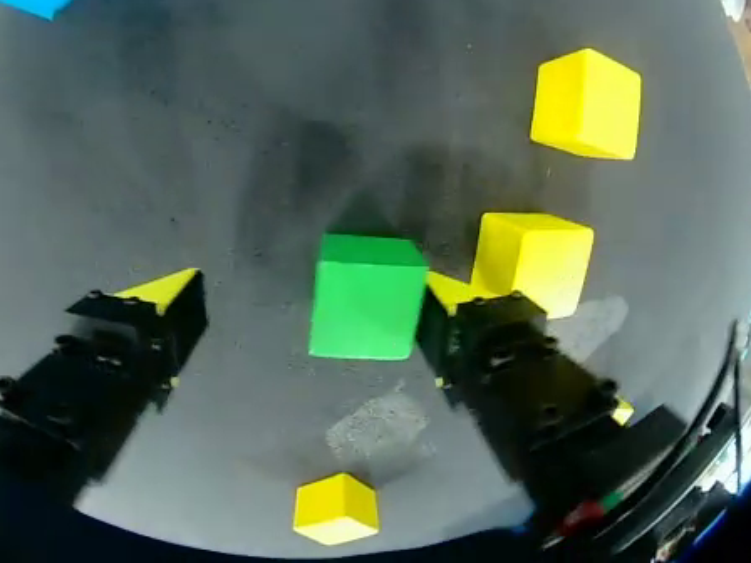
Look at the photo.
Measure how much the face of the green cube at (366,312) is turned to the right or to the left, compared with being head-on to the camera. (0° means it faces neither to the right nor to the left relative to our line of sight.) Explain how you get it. Normal (right, down, forward): x=0.10, y=0.36, z=-0.93
Result: 5° to the right
